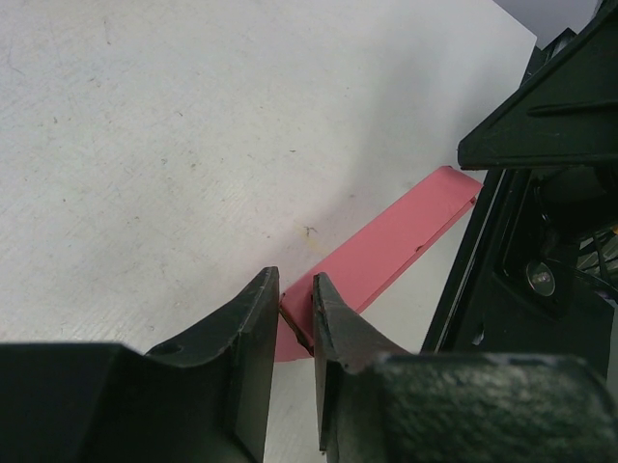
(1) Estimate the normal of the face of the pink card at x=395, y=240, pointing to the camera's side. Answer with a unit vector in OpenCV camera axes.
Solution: [0.12, -0.57, -0.81]
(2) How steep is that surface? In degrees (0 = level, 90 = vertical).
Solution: 18 deg
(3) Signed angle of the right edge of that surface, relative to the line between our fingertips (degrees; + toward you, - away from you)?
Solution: -7
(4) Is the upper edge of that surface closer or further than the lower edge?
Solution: further
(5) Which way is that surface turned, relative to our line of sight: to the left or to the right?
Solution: right
